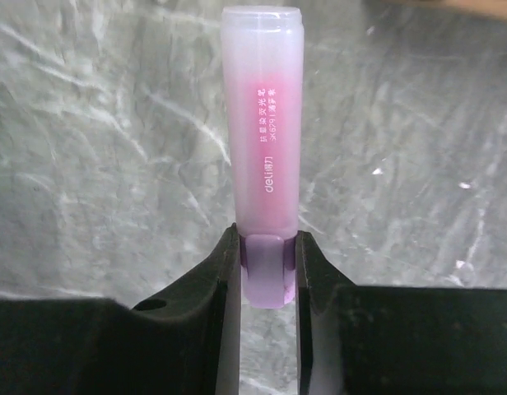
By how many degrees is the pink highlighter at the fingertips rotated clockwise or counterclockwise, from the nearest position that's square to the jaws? 0°
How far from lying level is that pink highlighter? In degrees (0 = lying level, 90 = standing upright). 0°
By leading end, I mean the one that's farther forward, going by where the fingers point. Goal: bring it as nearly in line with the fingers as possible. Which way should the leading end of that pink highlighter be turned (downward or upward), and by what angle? turn it 72° down
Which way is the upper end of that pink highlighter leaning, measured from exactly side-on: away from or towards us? towards
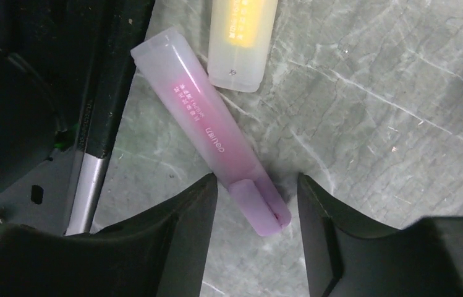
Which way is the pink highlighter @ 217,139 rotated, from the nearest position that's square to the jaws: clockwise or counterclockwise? CCW
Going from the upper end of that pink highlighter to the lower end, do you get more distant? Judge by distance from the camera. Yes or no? yes
